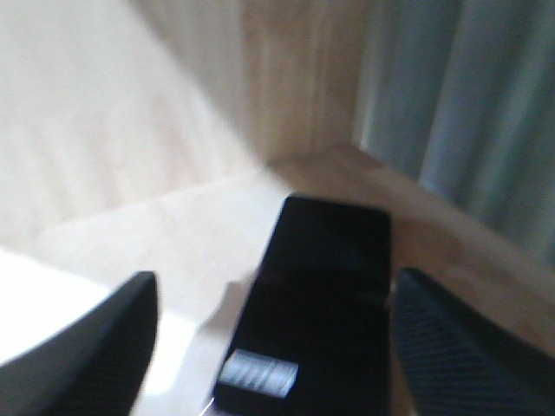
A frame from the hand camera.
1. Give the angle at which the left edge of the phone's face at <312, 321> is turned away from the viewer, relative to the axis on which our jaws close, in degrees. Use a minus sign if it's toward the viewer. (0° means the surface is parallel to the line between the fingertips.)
0
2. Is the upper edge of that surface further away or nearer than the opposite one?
Further away
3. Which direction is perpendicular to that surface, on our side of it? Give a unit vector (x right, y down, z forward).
x=0.03, y=-0.82, z=-0.58
